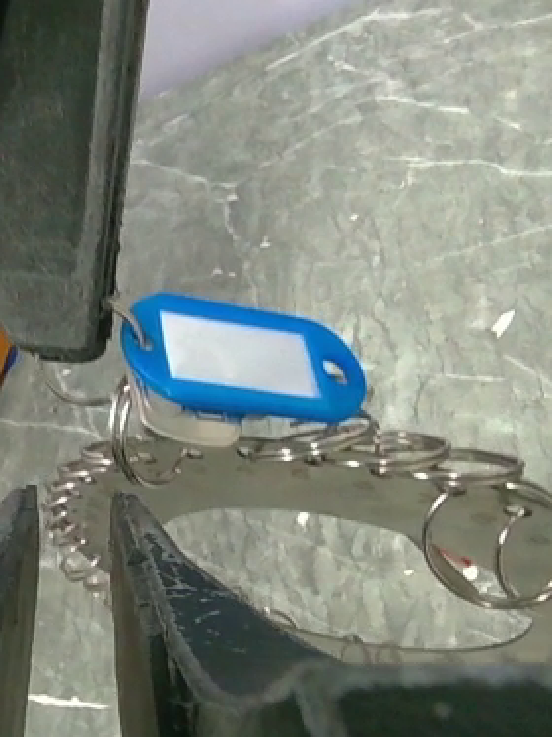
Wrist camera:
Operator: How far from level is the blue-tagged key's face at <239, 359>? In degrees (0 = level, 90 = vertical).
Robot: 50°
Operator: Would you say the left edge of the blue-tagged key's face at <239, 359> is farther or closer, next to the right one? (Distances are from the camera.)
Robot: closer
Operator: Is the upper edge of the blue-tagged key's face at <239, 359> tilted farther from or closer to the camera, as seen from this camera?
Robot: farther from the camera
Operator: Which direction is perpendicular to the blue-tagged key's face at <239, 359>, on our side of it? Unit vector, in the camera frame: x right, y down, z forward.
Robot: x=0.40, y=-0.47, z=-0.78
